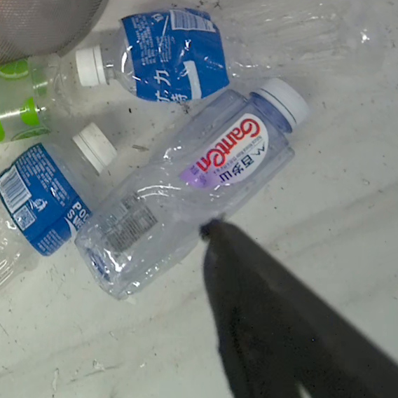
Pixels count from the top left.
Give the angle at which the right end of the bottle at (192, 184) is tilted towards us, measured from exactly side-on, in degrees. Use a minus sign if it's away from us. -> 1
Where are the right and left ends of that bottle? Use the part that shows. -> (297, 92) and (92, 273)
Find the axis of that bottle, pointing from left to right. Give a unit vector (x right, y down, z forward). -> (0.76, -0.65, -0.02)
